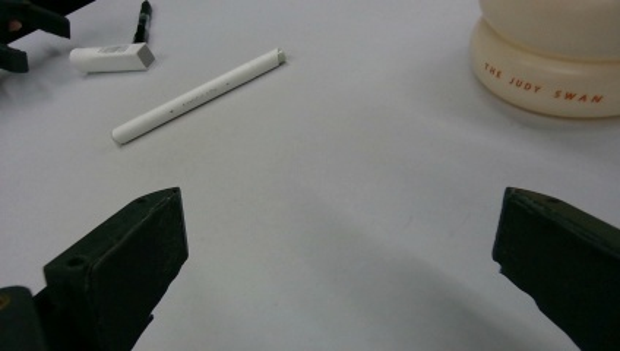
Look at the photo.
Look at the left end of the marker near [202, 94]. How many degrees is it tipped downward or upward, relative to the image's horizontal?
downward by 27°
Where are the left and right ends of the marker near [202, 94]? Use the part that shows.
[113, 139] and [283, 53]
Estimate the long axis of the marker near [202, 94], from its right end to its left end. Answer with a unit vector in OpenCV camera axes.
(-0.86, 0.49, -0.13)
